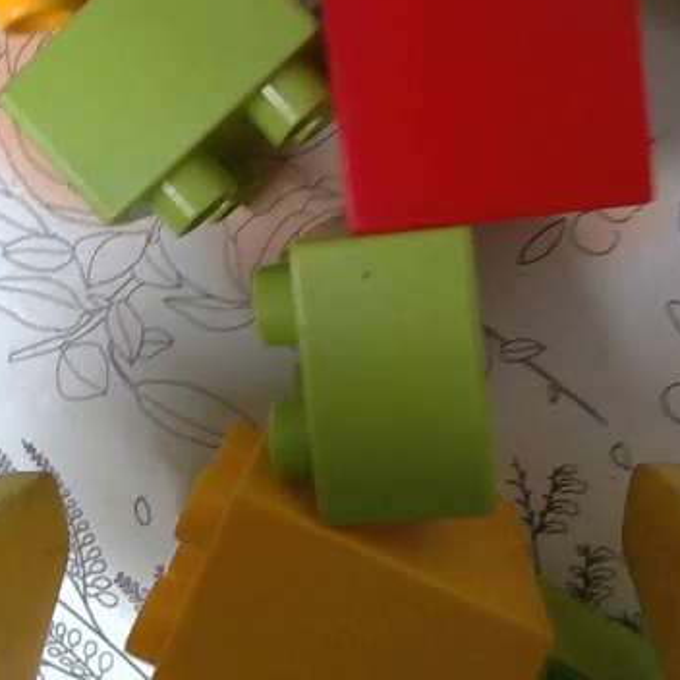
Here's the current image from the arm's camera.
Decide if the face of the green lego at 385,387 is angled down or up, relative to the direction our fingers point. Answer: Up
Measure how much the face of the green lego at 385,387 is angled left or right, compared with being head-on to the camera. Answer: Left by 2 degrees
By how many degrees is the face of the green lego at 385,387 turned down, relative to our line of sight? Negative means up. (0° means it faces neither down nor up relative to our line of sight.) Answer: 17
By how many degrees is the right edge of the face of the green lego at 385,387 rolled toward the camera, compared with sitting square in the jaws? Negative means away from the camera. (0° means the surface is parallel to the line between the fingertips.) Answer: 6
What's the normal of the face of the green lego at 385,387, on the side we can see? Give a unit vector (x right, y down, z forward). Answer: x=-0.09, y=0.24, z=-0.97
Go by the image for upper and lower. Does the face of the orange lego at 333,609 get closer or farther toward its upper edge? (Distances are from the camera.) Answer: Closer
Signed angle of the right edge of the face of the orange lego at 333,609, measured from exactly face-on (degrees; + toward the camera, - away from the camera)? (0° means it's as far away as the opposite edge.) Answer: 5
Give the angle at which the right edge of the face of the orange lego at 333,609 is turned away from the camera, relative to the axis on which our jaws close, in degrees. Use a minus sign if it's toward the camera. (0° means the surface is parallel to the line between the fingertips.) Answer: -4
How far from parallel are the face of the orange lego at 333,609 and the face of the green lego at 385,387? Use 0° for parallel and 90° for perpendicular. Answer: 2 degrees
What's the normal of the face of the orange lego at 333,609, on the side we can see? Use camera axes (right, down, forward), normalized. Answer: x=-0.06, y=0.23, z=-0.97
